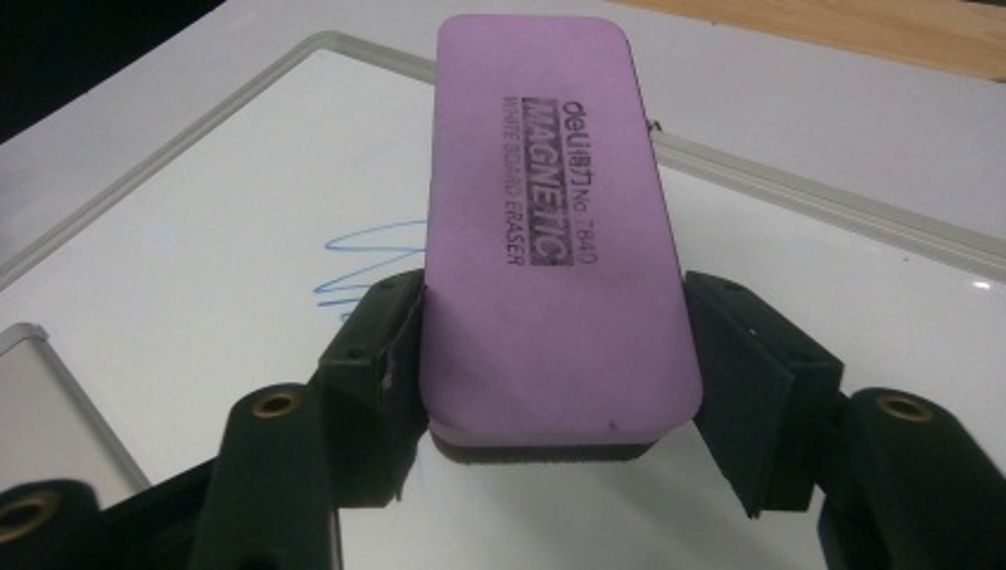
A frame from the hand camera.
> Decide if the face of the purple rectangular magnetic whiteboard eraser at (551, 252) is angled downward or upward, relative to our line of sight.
Upward.
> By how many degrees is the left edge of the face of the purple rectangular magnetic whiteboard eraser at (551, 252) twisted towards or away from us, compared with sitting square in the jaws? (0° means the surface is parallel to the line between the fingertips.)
Towards us by 1°.
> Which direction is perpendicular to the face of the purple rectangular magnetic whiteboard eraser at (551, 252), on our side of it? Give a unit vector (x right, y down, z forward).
[0.03, -0.46, -0.89]
